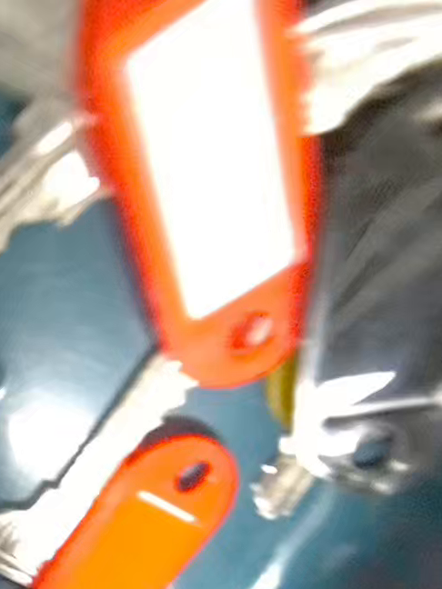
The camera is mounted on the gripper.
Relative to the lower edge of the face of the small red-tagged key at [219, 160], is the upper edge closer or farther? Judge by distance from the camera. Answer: Closer.
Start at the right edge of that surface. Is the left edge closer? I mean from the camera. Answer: Yep.
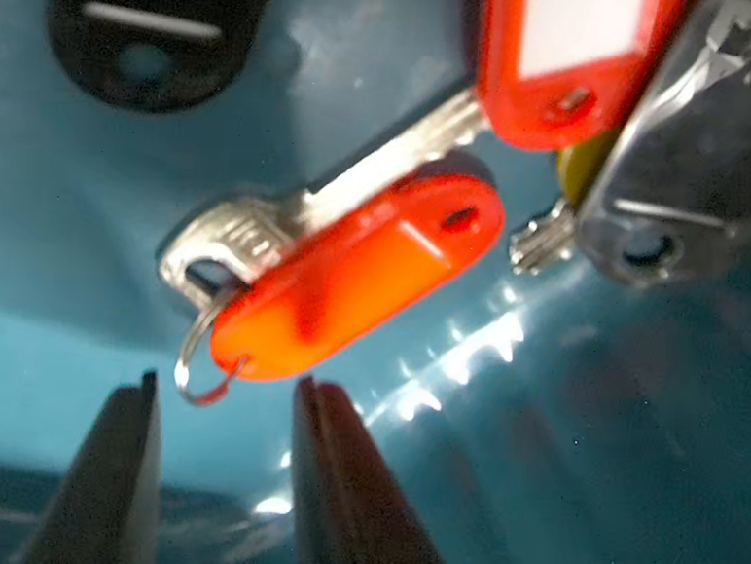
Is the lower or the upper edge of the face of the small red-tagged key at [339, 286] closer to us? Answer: Upper.
